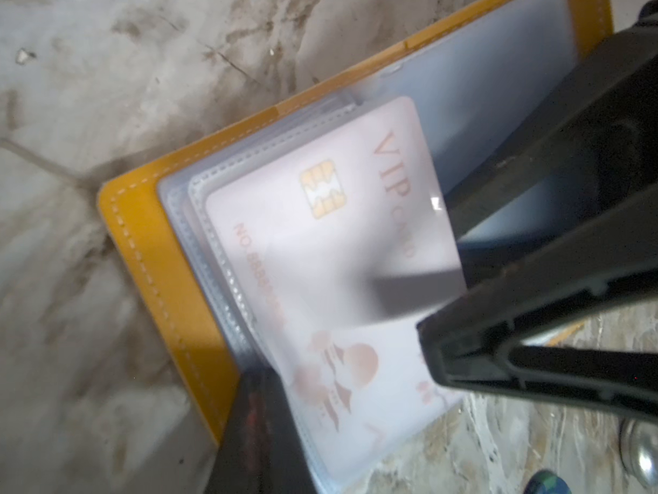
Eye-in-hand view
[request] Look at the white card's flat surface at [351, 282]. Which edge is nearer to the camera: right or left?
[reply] Left
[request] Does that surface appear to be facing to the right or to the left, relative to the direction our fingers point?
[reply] Right
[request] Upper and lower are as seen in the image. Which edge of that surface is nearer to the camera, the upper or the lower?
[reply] Upper
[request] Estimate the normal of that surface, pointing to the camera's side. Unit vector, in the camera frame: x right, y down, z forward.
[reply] [0.37, 0.28, -0.89]
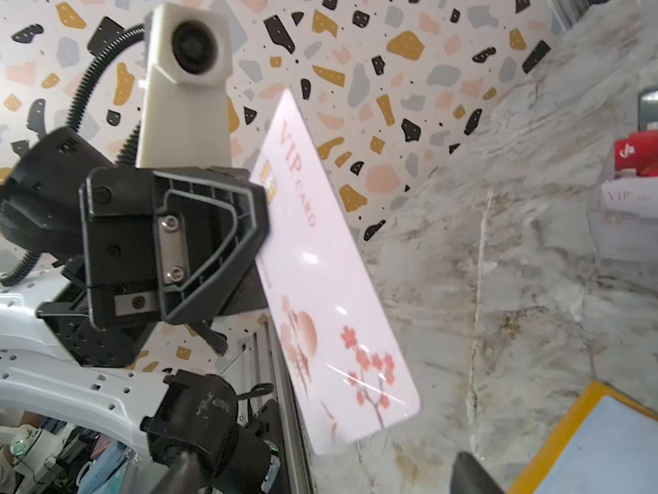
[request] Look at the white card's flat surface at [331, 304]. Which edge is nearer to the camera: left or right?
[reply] Right
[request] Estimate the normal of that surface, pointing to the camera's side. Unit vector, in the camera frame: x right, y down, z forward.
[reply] [-0.84, 0.09, -0.53]
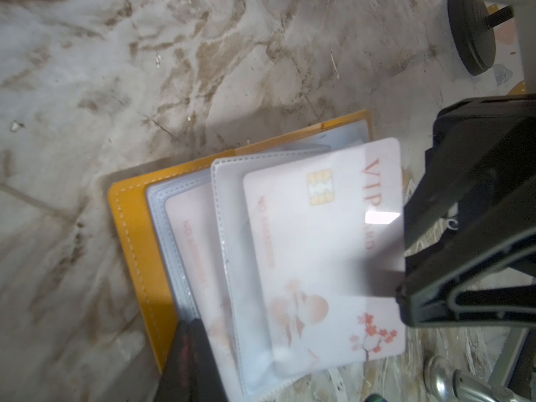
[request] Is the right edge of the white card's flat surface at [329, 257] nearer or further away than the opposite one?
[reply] Further away
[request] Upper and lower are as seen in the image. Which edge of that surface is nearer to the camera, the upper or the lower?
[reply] Upper
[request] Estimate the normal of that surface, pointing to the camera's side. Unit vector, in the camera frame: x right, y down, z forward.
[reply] [0.32, 0.18, -0.93]
